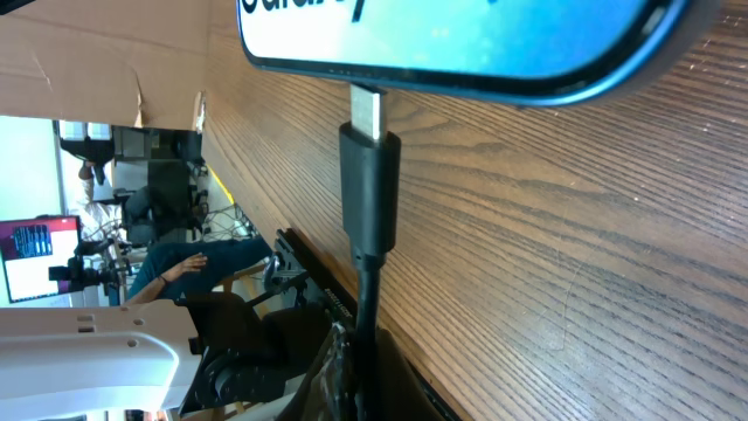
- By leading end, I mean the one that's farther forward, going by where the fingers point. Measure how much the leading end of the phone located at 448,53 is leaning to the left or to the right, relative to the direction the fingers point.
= Left by 44 deg
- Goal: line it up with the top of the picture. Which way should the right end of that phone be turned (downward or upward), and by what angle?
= Turn it up by 2 deg
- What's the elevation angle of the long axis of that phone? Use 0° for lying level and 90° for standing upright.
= 5 deg
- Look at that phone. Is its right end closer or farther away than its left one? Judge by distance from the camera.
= Closer
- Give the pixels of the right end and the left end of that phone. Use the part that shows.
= 699,62 and 240,47
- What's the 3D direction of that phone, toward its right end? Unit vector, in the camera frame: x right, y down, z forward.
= [0.70, 0.30, -0.65]
